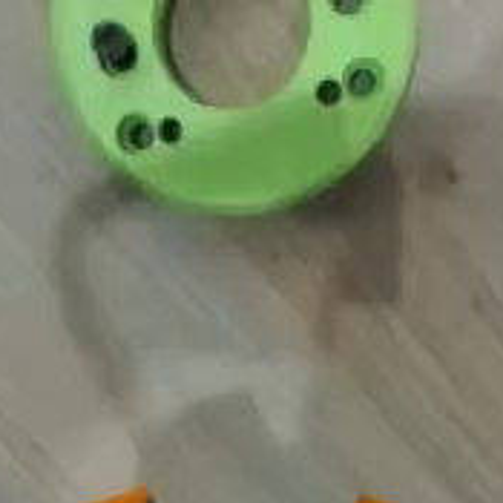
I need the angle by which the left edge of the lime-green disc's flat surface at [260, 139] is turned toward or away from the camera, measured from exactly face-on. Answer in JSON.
{"direction": "away", "degrees": 3}

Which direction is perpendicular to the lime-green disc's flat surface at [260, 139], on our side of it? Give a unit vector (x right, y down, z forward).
x=-0.06, y=0.12, z=-0.99

